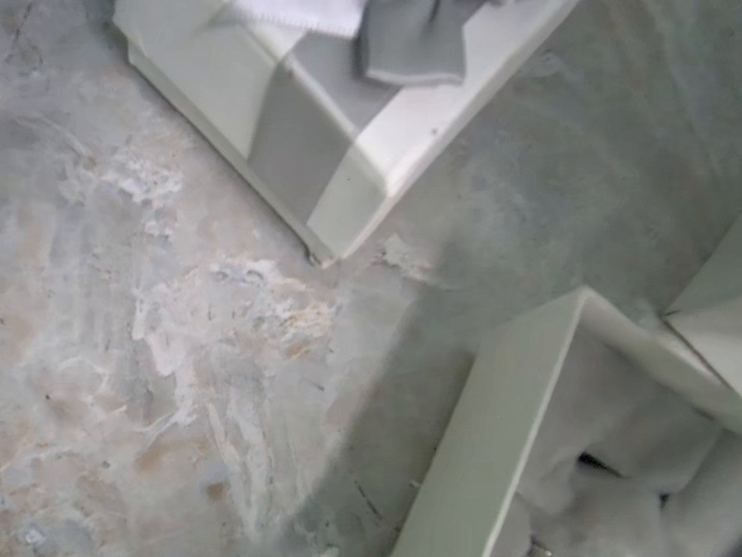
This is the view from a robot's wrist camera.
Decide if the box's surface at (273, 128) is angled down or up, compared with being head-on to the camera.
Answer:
Down
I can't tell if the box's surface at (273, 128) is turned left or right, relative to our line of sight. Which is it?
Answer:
Left
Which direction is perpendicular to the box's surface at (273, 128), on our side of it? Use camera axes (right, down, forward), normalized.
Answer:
x=-0.54, y=0.58, z=-0.62
